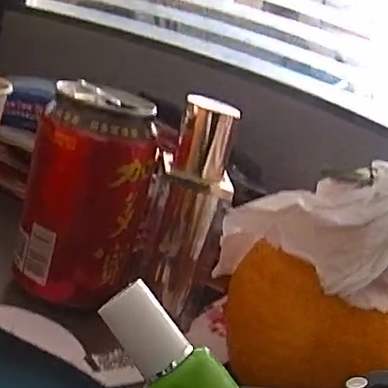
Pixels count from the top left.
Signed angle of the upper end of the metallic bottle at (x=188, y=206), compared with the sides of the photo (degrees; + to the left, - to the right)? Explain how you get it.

Ends: upper (x=214, y=99); lower (x=157, y=313)
Result: -15

